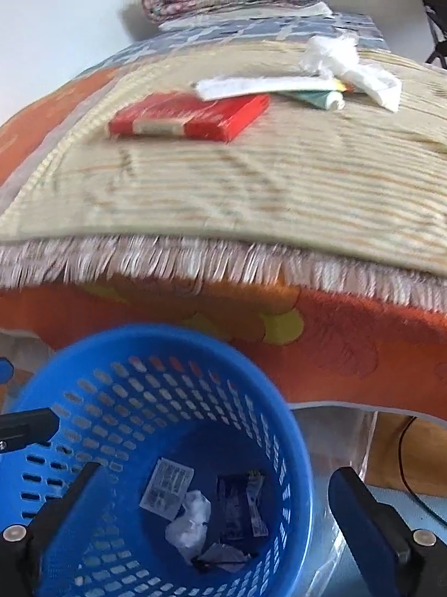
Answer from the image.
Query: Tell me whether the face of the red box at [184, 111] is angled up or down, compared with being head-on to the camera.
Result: up
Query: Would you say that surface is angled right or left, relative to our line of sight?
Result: left
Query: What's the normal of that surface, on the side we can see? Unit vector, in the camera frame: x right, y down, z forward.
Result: x=-0.18, y=-0.53, z=-0.83
